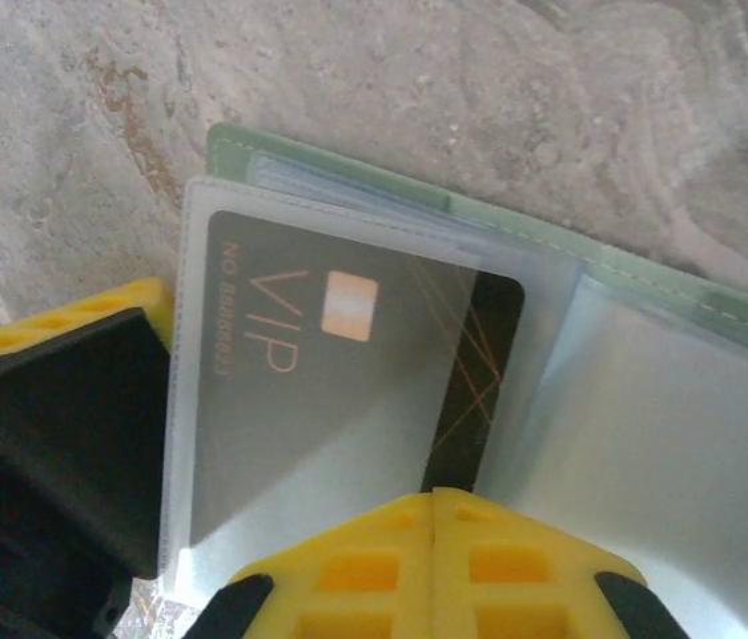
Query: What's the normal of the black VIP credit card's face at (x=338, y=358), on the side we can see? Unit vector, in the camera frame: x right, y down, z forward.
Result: [-0.31, 0.27, -0.91]
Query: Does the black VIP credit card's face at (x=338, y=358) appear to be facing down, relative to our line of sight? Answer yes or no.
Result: yes
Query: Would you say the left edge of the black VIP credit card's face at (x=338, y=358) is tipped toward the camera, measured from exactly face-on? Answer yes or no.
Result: no
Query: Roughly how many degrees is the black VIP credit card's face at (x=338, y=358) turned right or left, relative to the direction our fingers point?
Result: 12 deg left
